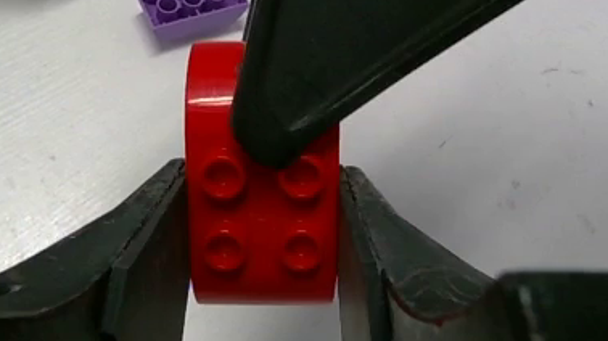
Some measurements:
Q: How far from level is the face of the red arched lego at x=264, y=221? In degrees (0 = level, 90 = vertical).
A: 42 degrees
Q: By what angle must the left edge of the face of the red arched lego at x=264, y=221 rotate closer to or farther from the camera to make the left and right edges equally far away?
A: Turn it closer to the camera by 3 degrees
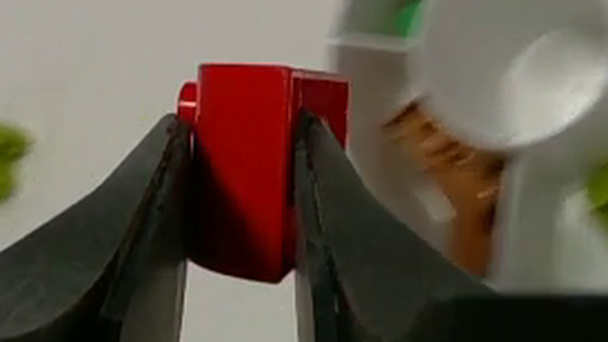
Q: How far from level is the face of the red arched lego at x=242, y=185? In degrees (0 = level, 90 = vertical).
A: 10 degrees
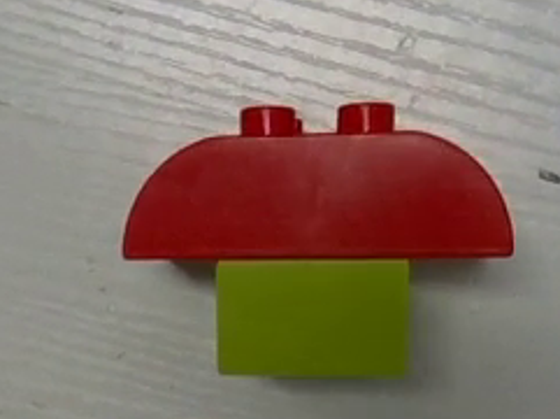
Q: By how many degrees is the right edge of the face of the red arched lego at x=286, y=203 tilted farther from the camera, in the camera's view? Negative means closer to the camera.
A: -7
